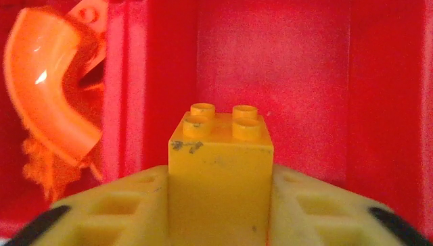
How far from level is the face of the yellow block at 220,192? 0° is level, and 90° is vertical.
10 deg
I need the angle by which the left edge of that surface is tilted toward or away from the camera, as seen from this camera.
away by 2 deg
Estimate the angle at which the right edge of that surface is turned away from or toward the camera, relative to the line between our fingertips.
toward by 2 deg
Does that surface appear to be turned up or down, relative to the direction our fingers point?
up
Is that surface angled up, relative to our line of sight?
no
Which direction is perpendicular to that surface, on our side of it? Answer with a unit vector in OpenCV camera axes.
x=-0.04, y=0.29, z=-0.96
